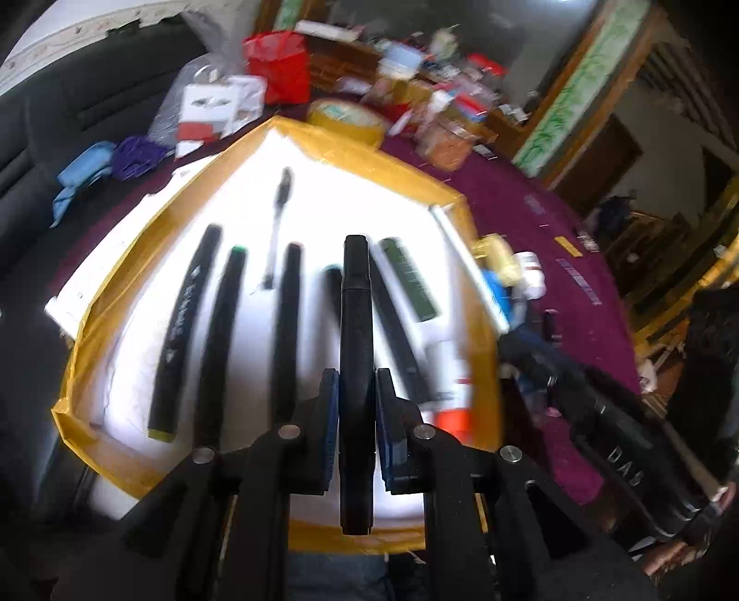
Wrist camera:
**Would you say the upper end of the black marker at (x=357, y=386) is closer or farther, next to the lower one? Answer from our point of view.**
Farther.

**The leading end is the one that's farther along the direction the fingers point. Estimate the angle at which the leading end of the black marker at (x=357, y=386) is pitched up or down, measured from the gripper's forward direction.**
47 degrees up.

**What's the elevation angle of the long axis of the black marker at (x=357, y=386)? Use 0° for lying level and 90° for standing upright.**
5 degrees.

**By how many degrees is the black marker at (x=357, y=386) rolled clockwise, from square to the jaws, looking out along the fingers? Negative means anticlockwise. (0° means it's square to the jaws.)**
0

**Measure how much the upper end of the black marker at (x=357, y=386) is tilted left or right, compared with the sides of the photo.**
0 degrees.

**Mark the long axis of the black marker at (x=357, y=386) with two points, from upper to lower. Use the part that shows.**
(x=356, y=235) and (x=357, y=535)

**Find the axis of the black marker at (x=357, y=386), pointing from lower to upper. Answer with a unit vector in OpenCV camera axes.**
x=-0.02, y=-0.88, z=0.48

